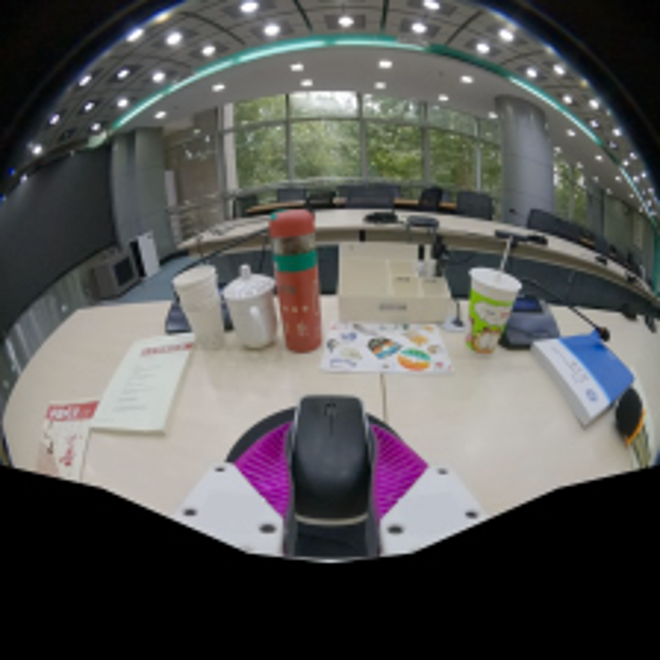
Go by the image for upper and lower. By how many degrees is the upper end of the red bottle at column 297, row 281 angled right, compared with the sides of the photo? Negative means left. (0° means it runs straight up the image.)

-5

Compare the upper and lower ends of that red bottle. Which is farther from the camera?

the lower end

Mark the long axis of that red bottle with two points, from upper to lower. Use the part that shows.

column 291, row 211 and column 304, row 352

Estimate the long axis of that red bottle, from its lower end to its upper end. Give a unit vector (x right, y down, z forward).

x=-0.04, y=-0.87, z=-0.49

